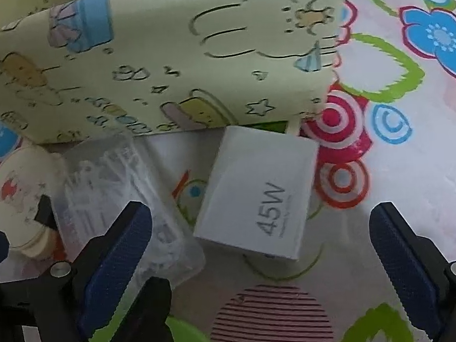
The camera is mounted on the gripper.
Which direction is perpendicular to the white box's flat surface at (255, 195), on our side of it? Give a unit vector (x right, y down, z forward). x=-0.14, y=-0.37, z=-0.92
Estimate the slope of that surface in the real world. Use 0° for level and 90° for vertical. 0°
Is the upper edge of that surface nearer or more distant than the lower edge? More distant
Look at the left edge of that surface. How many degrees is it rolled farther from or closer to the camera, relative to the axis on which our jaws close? 3° farther from the camera
